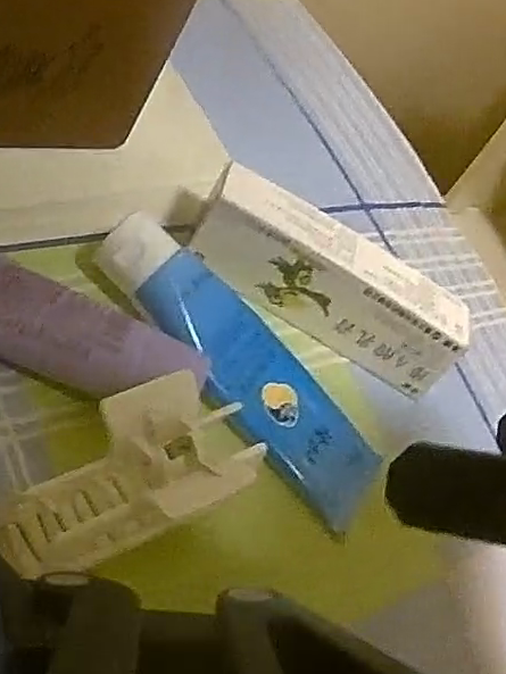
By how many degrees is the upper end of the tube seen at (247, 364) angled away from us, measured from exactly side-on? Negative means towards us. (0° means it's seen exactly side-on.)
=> -12
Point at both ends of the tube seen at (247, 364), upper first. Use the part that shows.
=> (119, 224) and (366, 510)
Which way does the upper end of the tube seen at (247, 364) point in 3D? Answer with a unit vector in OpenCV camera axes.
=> [-0.67, -0.72, -0.18]
